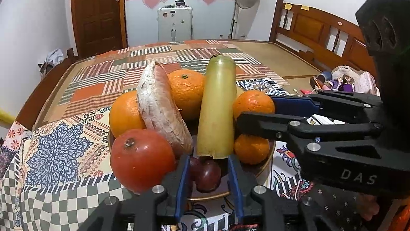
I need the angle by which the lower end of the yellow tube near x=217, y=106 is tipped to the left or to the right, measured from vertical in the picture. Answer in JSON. {"direction": "left", "degrees": 6}
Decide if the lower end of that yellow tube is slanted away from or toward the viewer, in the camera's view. toward
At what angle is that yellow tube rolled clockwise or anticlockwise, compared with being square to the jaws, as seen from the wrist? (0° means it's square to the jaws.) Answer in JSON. {"direction": "clockwise", "degrees": 8}
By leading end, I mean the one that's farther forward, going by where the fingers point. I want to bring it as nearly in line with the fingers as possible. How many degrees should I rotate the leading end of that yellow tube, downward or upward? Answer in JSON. {"turn": "down", "degrees": 56}
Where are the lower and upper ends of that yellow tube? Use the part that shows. x=212, y=158 and x=222, y=54
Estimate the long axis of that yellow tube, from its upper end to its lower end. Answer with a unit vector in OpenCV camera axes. x=-0.12, y=0.93, z=-0.34
